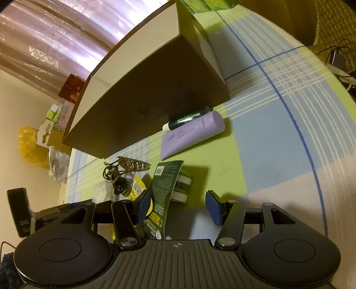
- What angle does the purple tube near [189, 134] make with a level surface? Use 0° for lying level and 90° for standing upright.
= 12 degrees.
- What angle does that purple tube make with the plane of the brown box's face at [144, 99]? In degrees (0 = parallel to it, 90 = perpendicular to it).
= 4 degrees.
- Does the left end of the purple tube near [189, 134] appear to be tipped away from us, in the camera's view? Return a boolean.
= True
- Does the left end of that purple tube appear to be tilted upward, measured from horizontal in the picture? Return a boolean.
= False
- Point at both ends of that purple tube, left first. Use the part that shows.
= [156, 151] and [222, 118]
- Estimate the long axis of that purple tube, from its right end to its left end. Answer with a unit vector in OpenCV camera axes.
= [-0.66, 0.32, 0.69]
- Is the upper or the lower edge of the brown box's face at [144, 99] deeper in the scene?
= The lower edge.
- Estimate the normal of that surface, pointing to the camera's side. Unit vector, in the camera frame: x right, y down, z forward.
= [0.03, 0.88, -0.47]
